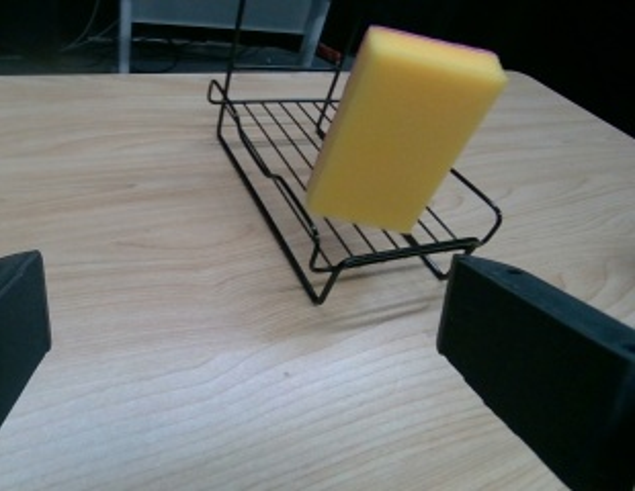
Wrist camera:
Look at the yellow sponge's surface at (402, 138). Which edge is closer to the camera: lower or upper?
upper
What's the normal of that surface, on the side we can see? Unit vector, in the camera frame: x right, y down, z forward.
(-0.02, 0.67, -0.75)
